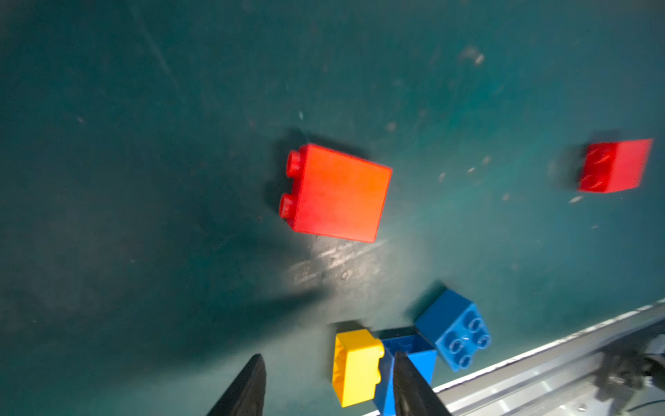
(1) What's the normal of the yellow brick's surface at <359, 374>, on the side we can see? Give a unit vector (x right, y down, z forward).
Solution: x=0.33, y=0.19, z=-0.93
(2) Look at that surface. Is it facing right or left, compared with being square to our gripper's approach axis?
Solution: right
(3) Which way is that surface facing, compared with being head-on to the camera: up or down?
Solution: down
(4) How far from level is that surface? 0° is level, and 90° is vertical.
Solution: 1 degree
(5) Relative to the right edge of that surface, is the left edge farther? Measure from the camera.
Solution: no
